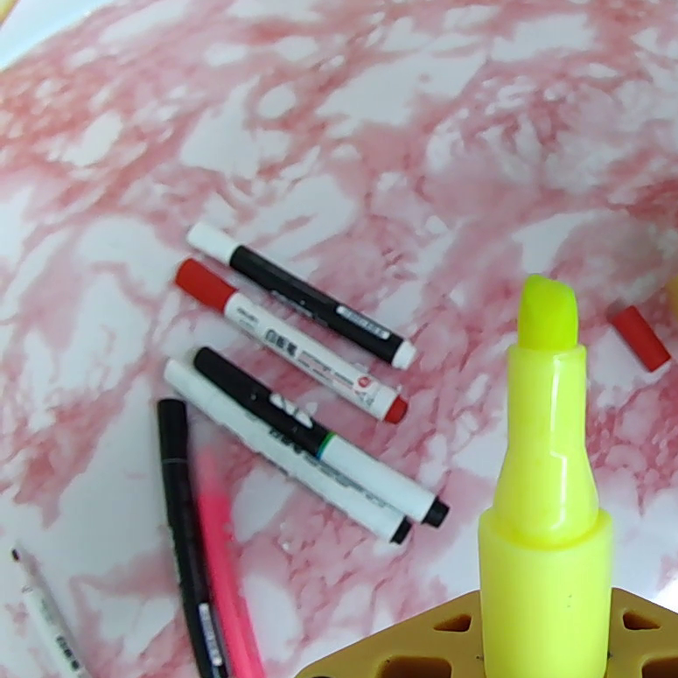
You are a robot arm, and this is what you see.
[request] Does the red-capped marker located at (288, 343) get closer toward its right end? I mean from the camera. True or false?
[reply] true
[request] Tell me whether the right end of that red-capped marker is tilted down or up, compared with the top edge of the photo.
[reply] down
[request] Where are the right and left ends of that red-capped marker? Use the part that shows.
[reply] (404, 415) and (179, 267)
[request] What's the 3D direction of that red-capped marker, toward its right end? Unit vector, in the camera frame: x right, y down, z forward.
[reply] [0.83, 0.50, -0.25]
